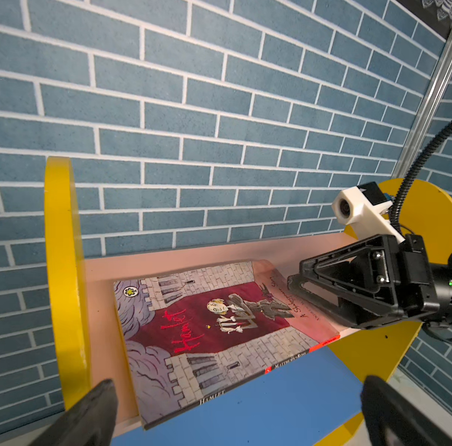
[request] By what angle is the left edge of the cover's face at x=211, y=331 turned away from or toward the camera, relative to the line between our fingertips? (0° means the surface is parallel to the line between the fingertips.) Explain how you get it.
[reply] Normal (right, down, forward): x=0.18, y=-0.88, z=-0.44
Line between the fingertips: x=1.00, y=-0.01, z=-0.06
Result: Toward the camera by 12 degrees.
